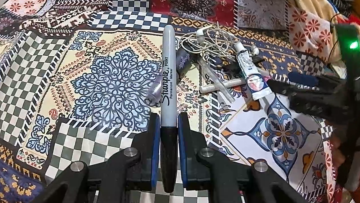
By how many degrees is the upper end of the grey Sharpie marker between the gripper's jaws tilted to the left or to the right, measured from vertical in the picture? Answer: 0°
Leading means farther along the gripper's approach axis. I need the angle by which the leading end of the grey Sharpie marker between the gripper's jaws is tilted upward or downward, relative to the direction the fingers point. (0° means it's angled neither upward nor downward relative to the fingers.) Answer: Up by 48°
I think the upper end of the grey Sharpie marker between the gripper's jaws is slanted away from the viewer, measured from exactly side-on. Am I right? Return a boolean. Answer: True
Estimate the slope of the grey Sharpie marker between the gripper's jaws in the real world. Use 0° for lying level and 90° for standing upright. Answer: 10°
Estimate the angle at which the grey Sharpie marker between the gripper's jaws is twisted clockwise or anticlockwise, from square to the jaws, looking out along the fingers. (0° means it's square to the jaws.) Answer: 0°
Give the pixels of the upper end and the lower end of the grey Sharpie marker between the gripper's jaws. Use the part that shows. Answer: (x=169, y=24) and (x=168, y=192)
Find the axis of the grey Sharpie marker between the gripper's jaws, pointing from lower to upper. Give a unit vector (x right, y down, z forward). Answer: x=-0.02, y=-0.95, z=0.31
